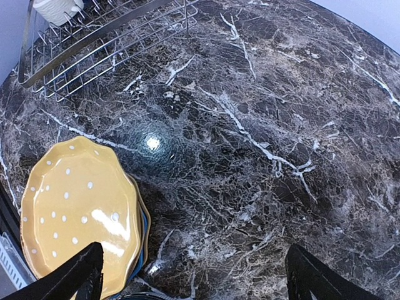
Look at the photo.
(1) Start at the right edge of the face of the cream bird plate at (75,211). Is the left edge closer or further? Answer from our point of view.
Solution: Further
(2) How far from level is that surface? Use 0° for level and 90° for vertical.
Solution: 6°
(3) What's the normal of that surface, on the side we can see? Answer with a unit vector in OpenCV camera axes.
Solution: x=-0.20, y=-0.28, z=-0.94
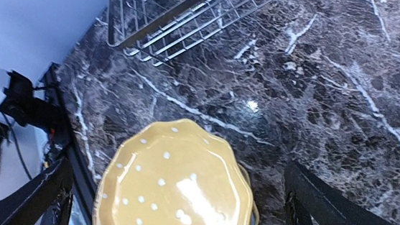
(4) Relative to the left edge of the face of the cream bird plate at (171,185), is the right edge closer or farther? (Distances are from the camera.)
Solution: Closer
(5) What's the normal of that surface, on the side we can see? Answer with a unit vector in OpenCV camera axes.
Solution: x=-0.54, y=-0.30, z=-0.78
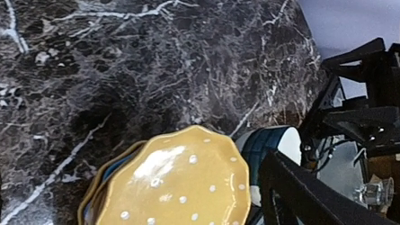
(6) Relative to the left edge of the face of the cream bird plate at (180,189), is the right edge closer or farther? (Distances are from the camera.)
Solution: Farther
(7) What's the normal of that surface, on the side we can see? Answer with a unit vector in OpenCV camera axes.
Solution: x=0.66, y=0.04, z=-0.75
